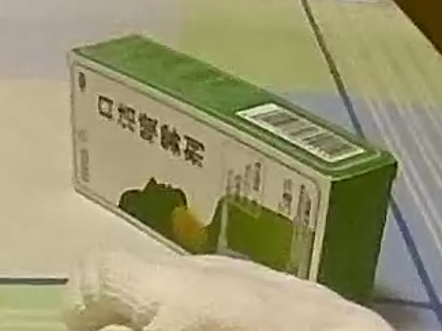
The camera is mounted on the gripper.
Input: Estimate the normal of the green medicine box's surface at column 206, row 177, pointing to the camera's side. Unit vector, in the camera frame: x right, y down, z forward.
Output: (-0.71, 0.25, -0.66)
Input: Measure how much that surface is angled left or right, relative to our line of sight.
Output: left by 48°
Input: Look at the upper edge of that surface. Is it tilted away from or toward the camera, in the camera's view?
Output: toward
